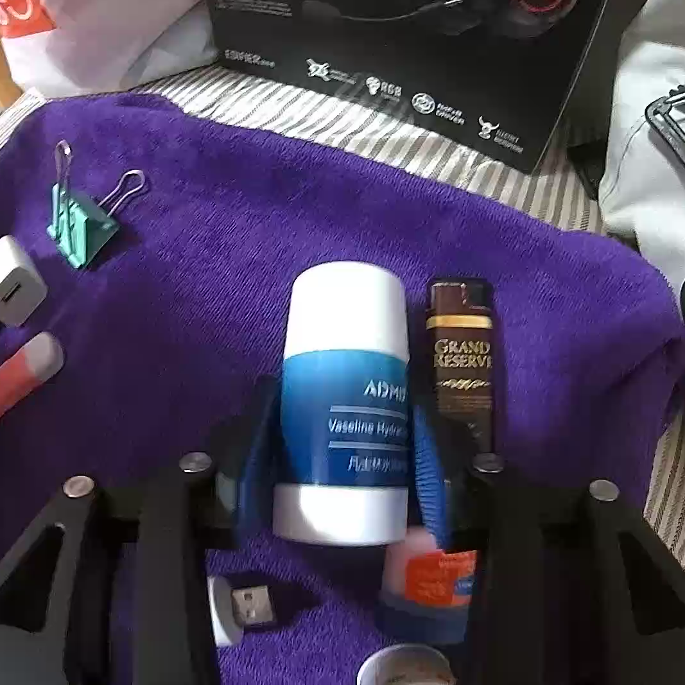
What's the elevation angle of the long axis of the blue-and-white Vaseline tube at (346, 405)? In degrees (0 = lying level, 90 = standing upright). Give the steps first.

Ends: upper (353, 261); lower (338, 547)
Axis, lower to upper (right, down, forward): (0.05, -0.93, 0.36)
Up: (-0.01, -0.34, -0.94)
Result: 1 degree

